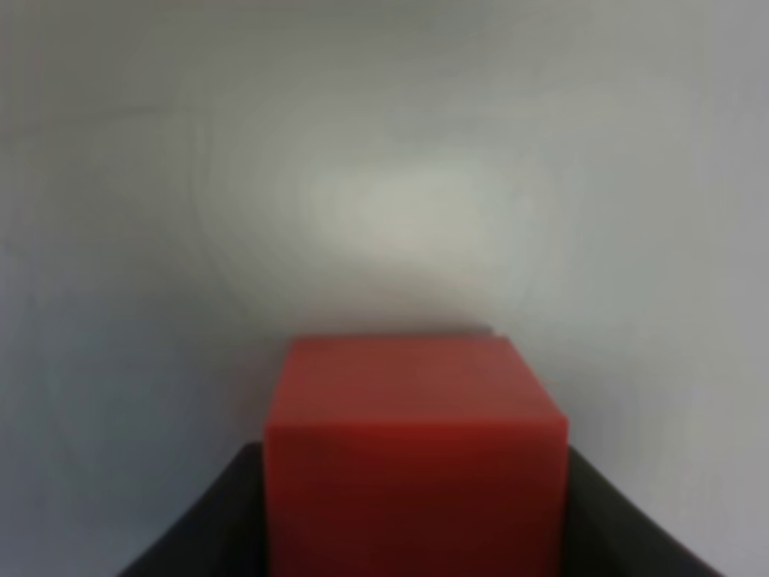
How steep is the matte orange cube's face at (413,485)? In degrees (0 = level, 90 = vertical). 10°.
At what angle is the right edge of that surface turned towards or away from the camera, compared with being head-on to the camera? 6° away.
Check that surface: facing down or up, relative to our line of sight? Down.
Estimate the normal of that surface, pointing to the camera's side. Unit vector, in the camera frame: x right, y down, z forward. [0.06, 0.14, -0.99]
